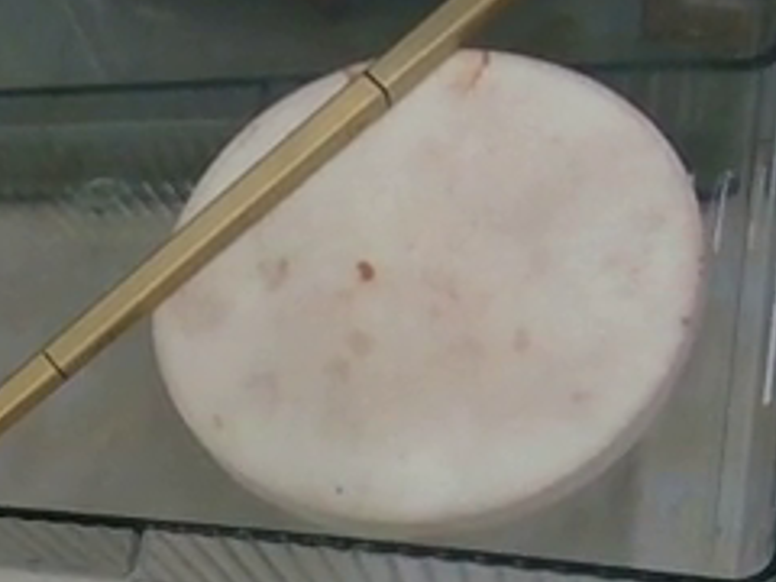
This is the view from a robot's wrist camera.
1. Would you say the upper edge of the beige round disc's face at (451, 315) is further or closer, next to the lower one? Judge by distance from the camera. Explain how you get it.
Normal (right, down, forward): x=-0.12, y=-0.36, z=-0.92
Result: Further
